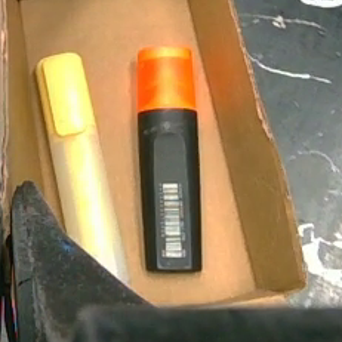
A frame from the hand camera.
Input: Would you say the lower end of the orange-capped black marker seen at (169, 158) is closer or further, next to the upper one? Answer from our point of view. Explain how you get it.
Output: Ends: lower (179, 271); upper (159, 47)
Axis, upper to lower (right, down, forward): [0.08, 0.98, -0.16]
Result: Closer
